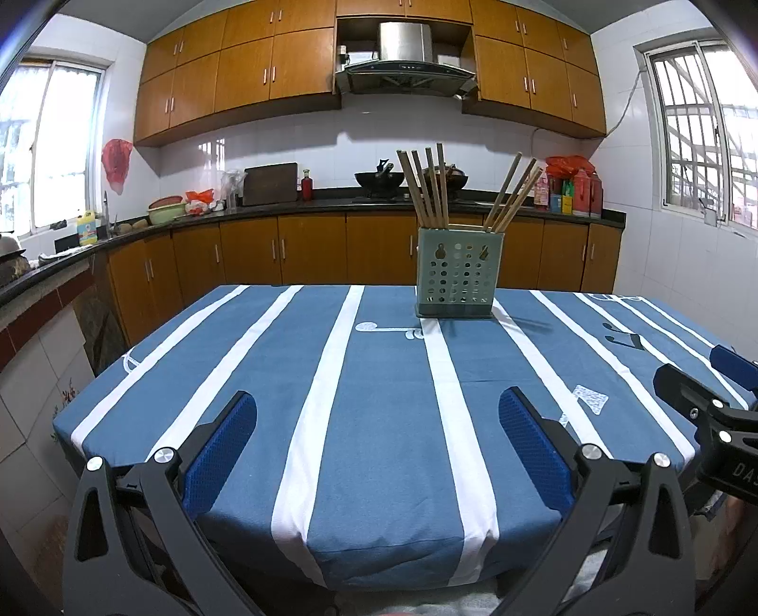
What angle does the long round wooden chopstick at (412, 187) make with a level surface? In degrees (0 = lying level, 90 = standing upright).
62 deg

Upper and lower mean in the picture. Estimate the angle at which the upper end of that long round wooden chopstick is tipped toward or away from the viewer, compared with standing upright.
24 deg toward

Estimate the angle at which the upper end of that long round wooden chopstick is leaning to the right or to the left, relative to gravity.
16 deg left

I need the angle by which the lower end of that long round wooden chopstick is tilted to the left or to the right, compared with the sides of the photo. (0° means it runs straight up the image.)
16 deg right

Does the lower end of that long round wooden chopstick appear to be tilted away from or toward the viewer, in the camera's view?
away

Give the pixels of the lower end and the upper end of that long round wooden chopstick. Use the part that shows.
(423, 225) and (401, 149)

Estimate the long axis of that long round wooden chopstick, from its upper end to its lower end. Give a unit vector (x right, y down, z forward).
(0.30, 0.68, 0.67)

